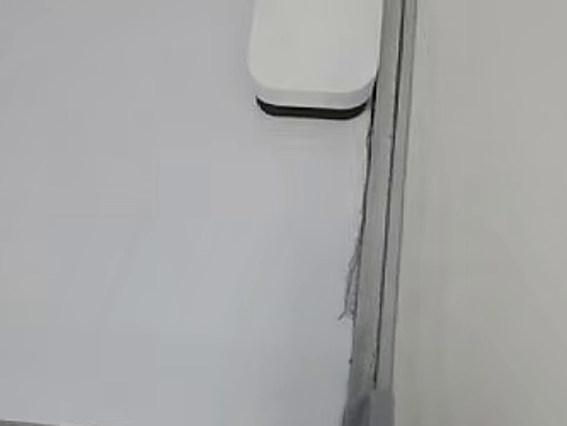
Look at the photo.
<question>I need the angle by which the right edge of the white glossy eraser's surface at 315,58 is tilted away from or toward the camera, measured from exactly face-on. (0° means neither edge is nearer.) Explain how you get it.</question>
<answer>Normal (right, down, forward): [-0.04, -0.68, -0.73]
Result: toward by 2°</answer>
